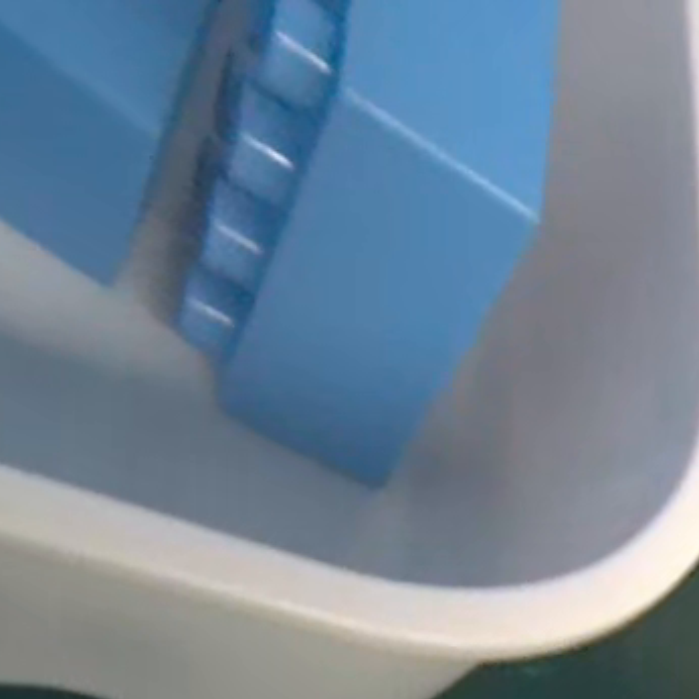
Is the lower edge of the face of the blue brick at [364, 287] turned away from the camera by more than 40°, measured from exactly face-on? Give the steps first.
Normal (right, down, forward): (-0.27, 0.75, -0.61)
Result: Yes.
